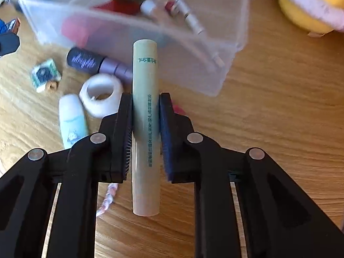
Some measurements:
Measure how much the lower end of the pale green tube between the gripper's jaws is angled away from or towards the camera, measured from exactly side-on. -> 0°.
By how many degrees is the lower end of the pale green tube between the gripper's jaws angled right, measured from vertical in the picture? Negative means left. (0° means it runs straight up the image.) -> 1
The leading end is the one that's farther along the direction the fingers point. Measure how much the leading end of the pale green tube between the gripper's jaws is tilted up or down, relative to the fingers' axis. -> 53° up.
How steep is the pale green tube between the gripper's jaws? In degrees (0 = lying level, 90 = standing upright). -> 23°.
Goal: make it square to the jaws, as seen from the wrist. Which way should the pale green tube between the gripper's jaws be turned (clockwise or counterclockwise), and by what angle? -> Turn it 1° clockwise.
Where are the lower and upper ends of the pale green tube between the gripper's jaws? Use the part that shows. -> 146,216 and 144,39
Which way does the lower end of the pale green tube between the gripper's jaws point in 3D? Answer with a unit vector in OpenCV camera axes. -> (0.04, 1.00, 0.00)
